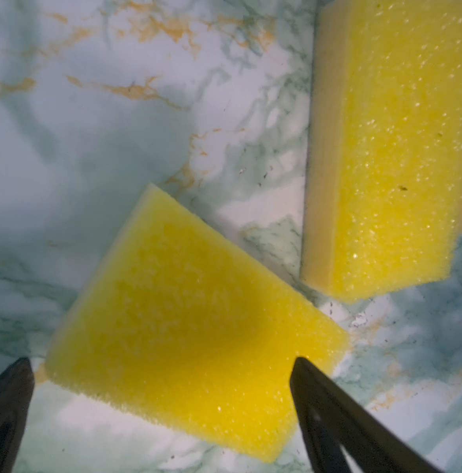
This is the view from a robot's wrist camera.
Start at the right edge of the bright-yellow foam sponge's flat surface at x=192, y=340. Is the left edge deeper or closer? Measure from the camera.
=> closer
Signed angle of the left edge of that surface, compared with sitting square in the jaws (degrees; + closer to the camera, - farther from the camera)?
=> 17
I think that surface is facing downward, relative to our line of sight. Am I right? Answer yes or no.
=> yes
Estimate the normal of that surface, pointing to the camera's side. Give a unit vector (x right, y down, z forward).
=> (0.52, 0.24, -0.82)
